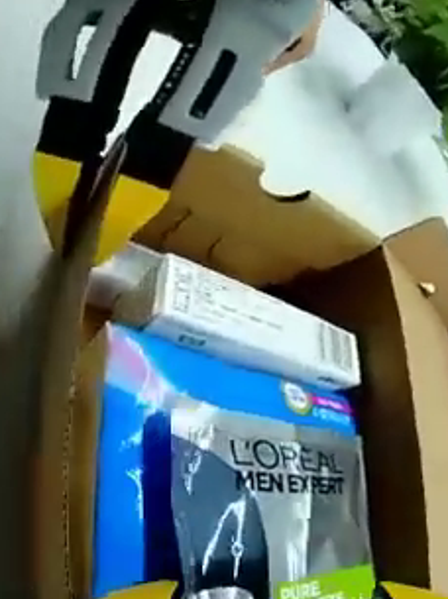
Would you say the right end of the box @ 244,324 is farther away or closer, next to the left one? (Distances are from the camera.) farther away
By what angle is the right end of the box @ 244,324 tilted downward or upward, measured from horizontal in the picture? down by 21 degrees
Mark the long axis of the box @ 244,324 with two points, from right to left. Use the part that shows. 363,371 and 124,281
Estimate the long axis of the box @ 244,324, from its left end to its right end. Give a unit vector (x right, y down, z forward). [0.82, 0.33, 0.47]
